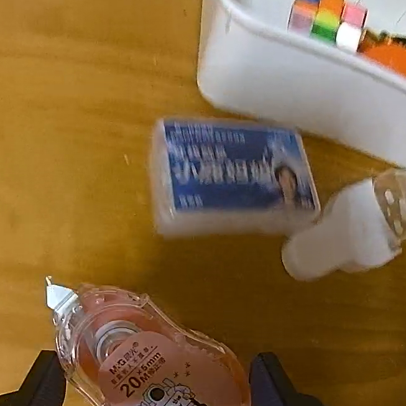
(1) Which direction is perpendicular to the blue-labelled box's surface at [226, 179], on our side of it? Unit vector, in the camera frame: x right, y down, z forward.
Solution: [0.27, -0.40, -0.88]
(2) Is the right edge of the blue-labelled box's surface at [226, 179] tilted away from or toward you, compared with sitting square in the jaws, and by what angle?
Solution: 8 degrees away.
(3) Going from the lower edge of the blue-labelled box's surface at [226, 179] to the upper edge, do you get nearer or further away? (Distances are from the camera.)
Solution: Further away.
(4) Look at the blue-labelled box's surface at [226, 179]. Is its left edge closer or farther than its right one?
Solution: Closer.
